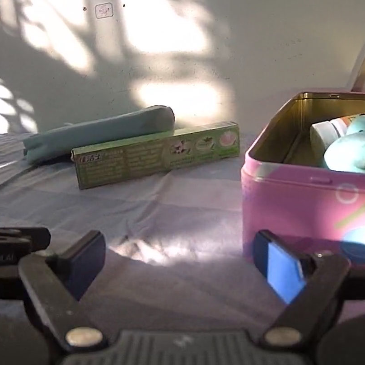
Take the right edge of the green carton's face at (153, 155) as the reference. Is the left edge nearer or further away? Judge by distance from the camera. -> nearer
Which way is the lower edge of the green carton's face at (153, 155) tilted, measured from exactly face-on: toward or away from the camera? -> away from the camera
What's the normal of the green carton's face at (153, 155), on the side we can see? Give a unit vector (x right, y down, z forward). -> [0.37, 0.29, -0.88]
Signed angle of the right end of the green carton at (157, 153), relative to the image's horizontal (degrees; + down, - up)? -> -12
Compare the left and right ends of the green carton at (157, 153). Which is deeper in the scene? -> the right end
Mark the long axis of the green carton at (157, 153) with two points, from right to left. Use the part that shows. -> (240, 136) and (74, 171)
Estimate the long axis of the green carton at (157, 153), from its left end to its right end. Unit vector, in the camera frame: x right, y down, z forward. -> [0.92, -0.22, 0.32]
